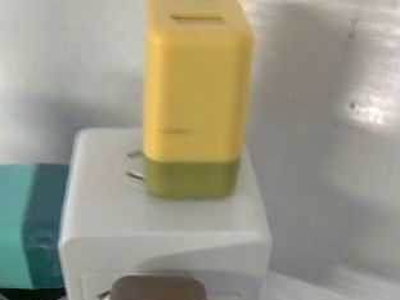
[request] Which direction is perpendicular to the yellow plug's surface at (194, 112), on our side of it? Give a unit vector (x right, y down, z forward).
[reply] [0.01, 0.46, -0.89]
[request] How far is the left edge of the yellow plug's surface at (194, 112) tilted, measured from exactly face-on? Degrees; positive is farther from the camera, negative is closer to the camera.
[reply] 0
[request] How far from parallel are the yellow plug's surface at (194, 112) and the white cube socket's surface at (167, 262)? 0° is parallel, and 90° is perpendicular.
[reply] 3 deg
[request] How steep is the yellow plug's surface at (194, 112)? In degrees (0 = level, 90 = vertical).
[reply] 35 deg
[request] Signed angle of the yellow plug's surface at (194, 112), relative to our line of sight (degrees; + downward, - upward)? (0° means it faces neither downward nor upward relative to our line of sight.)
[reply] 23
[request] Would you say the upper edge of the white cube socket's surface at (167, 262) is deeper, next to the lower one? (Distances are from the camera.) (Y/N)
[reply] N
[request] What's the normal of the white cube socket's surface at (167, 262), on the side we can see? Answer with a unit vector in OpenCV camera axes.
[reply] [0.01, 0.42, -0.91]
